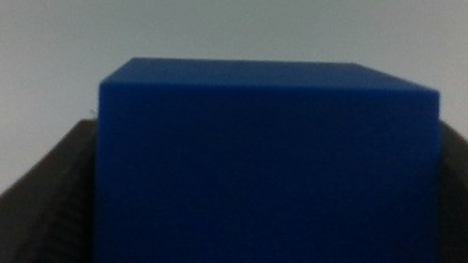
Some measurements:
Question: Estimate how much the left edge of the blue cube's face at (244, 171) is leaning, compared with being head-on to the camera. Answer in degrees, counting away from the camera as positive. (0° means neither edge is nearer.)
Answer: -6

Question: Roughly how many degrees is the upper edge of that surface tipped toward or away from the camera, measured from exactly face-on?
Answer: 8° toward

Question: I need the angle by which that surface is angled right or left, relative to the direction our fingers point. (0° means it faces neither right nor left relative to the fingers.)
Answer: 5° right

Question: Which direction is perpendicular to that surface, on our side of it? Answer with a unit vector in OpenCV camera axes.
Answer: x=0.10, y=0.08, z=-0.99

